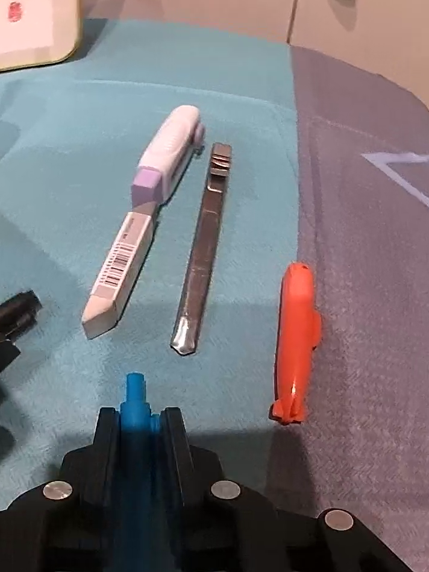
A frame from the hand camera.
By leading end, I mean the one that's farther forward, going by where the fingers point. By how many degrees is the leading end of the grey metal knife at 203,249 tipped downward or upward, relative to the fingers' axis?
Upward by 51°
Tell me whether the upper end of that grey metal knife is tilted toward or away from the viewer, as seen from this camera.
Away from the viewer
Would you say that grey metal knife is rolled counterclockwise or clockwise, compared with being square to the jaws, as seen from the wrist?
Clockwise
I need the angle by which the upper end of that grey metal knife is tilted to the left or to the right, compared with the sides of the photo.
To the right by 11°
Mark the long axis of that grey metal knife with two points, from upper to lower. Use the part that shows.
222,143 and 181,355
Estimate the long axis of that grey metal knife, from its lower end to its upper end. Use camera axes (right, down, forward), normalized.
x=0.15, y=-0.84, z=0.52
